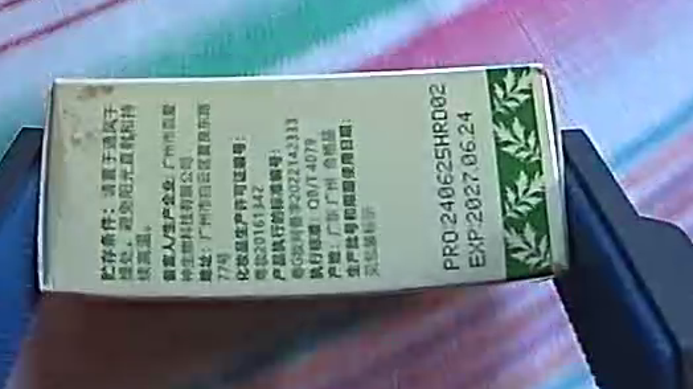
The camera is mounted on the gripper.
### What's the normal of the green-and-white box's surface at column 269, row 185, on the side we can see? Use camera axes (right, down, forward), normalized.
[0.07, -0.16, -0.98]

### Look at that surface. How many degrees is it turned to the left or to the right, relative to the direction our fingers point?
0°

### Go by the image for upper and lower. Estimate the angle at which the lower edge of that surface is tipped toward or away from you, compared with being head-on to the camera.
toward by 10°

